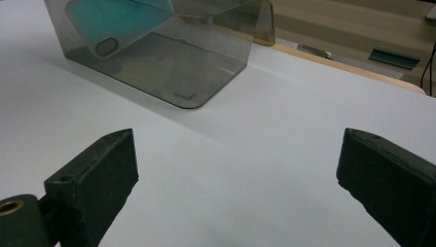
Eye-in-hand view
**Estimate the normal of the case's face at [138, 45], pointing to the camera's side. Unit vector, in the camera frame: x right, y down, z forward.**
x=-0.46, y=0.53, z=-0.71

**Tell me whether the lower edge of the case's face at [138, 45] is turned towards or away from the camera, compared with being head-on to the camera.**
Away from the camera

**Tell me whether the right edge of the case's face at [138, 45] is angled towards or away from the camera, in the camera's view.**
Towards the camera

